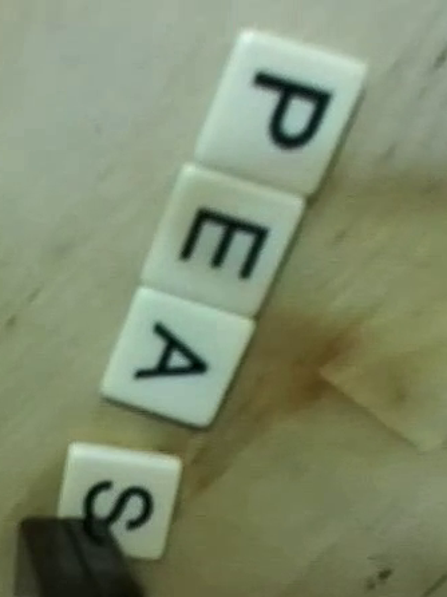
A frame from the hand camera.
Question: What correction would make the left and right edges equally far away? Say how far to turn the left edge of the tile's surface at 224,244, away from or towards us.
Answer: turn it away from us by 8 degrees

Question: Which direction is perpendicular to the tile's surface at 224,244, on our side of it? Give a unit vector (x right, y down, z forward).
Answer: x=0.14, y=0.18, z=-0.97

